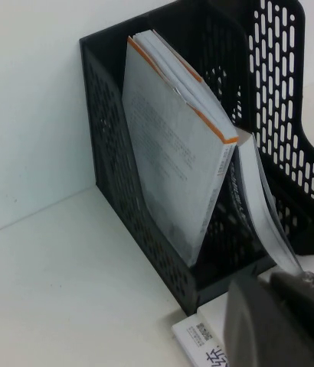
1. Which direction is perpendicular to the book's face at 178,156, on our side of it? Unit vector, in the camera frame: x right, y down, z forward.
[-0.85, 0.35, -0.40]
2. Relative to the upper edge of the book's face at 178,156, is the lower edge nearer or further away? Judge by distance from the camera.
further away
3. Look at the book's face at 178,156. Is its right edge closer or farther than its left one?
closer
